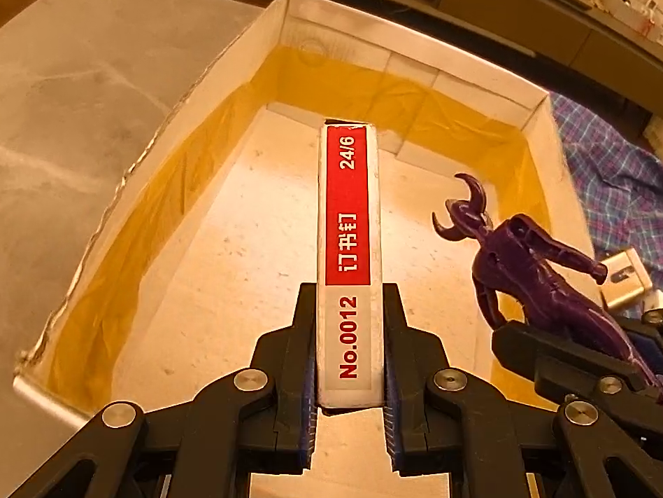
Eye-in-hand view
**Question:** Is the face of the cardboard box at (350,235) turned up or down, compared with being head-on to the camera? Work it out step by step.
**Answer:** Normal (right, down, forward): (0.00, -0.24, -0.97)
Result: Up

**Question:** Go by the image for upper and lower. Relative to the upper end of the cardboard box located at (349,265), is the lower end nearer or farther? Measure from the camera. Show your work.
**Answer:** Ends: lower (350,409); upper (347,120)
Axis, upper to lower (right, down, forward): (0.00, 0.98, -0.22)
Result: Nearer

